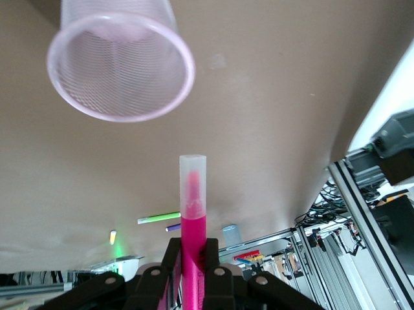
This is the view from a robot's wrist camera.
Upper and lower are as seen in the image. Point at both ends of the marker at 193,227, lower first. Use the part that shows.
191,309 and 194,155
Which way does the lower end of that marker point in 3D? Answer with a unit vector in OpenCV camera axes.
[-0.02, 1.00, 0.02]
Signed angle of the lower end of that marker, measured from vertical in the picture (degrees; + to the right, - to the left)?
-1
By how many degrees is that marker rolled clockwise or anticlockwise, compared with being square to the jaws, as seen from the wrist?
2 deg clockwise
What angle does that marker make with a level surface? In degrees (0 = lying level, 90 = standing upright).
57 deg
